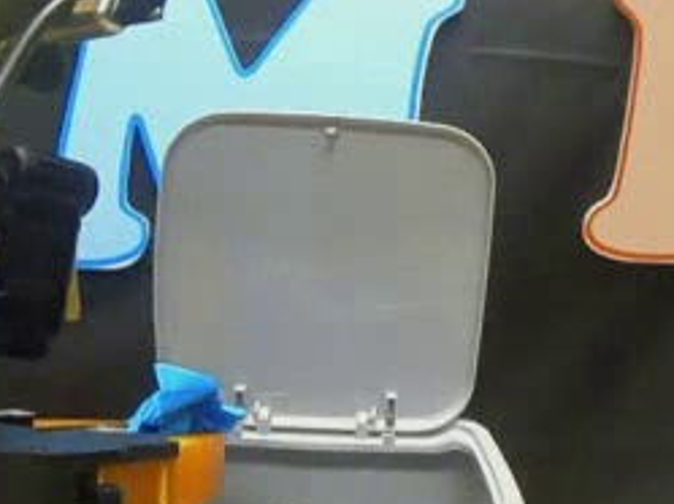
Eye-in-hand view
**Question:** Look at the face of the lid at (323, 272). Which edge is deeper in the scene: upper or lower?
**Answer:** Lower.

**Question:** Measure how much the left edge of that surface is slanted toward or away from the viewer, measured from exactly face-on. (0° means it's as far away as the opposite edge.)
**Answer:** Away by 5 degrees.

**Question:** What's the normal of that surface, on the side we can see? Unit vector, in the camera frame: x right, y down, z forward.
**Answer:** x=-0.07, y=0.15, z=-0.99

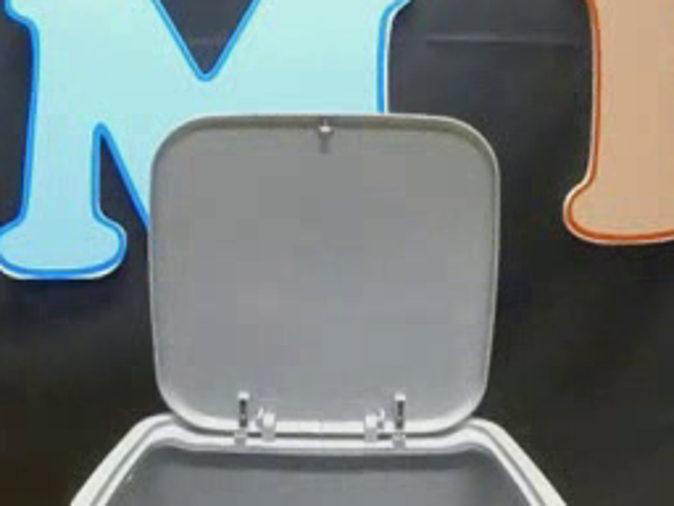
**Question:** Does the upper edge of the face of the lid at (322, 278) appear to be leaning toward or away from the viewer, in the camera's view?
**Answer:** Toward.

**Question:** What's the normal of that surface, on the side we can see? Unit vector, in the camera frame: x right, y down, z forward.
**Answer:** x=0.01, y=0.17, z=-0.99

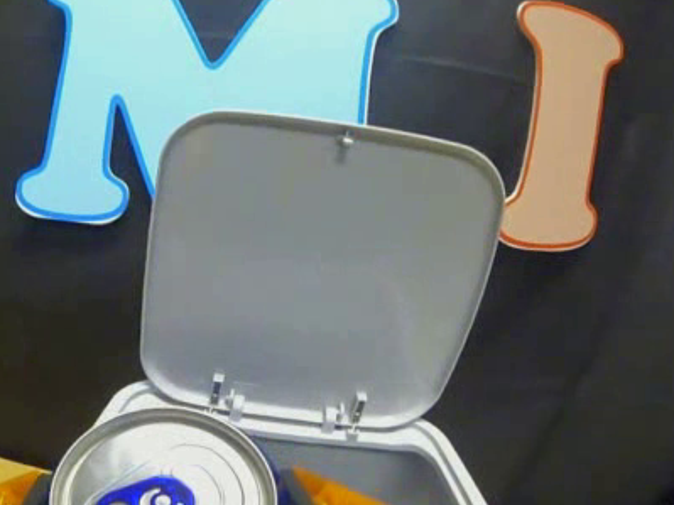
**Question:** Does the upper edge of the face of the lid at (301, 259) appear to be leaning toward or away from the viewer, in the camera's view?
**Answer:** Toward.

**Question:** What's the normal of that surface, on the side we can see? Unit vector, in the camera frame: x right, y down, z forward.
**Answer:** x=0.10, y=0.30, z=-0.95

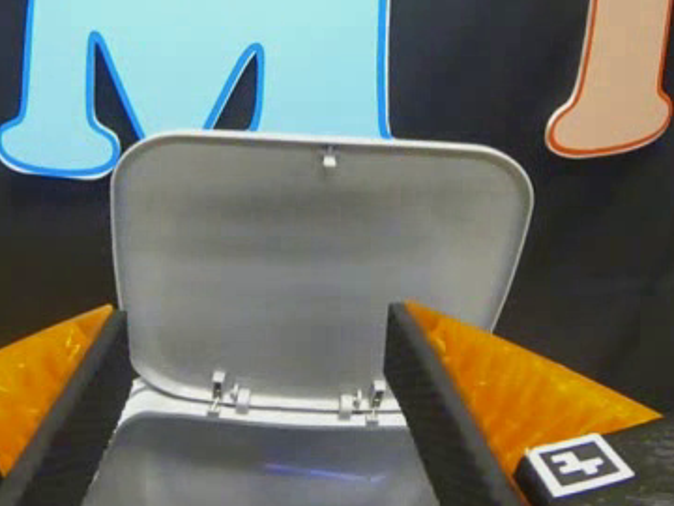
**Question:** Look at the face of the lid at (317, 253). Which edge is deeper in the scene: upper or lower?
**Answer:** Lower.

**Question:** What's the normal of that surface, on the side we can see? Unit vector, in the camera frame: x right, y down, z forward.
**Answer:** x=0.02, y=0.58, z=-0.81

